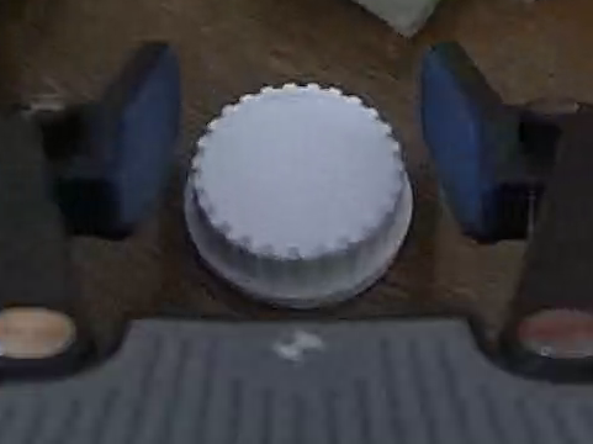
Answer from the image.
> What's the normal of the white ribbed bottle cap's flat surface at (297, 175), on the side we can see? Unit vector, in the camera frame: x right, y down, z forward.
[-0.09, -0.60, -0.80]
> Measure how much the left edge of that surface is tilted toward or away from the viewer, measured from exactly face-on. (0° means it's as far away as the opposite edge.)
6° away
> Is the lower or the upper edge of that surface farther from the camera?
Upper
